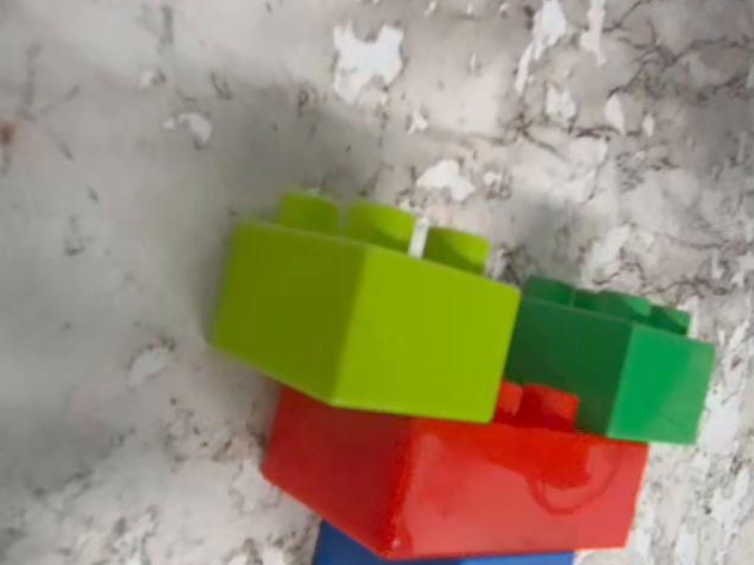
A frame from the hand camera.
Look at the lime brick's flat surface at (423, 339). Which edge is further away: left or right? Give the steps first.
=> Normal (right, down, forward): (0.63, 0.16, -0.76)
Result: right
